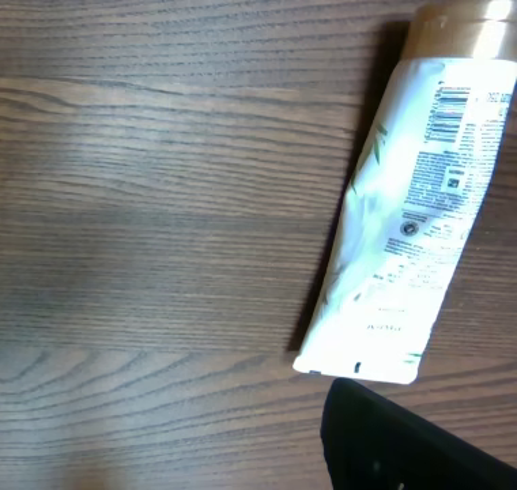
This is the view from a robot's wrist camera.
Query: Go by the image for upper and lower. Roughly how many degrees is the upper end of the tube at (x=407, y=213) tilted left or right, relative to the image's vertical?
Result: 16° right
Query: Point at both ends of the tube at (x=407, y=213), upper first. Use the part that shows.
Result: (x=468, y=3) and (x=356, y=391)
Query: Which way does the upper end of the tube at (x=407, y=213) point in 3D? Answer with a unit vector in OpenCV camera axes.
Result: (0.19, -0.97, -0.16)
